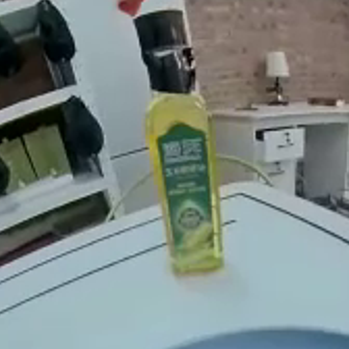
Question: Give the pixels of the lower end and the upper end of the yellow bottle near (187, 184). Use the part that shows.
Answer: (198, 272) and (170, 90)

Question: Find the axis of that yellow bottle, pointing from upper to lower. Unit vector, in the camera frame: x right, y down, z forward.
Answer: [0.17, 0.96, 0.24]

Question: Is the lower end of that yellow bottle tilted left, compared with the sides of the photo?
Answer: Nope.

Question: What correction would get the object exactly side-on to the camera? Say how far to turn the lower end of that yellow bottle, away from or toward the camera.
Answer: Turn it 17° toward the camera.

